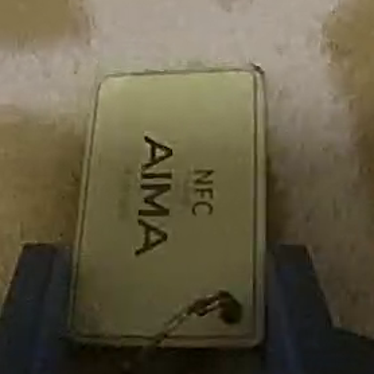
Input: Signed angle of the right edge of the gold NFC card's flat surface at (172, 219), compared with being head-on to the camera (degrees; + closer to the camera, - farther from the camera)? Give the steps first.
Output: Normal (right, down, forward): [-0.04, -0.37, -0.93]
Result: 3
